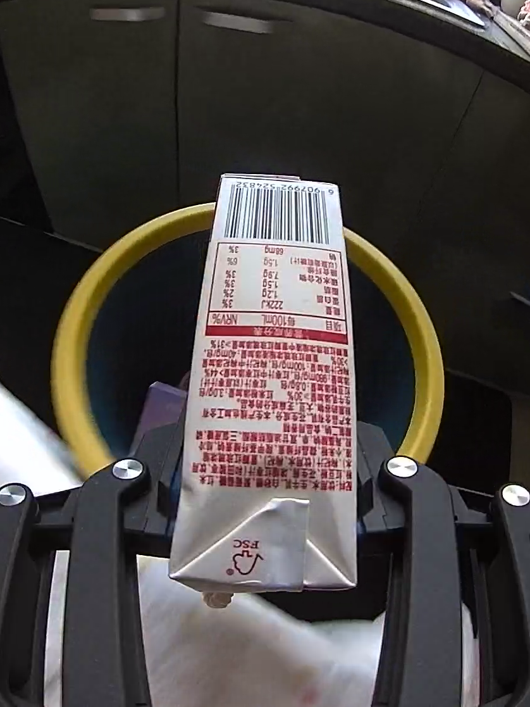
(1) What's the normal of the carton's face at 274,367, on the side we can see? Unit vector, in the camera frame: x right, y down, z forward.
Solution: [0.09, -0.38, -0.92]
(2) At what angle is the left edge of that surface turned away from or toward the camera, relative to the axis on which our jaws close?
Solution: Toward the camera by 3°
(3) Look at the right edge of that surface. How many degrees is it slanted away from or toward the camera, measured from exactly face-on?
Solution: Away from the camera by 7°
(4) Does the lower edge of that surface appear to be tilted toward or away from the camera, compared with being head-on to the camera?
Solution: Toward the camera
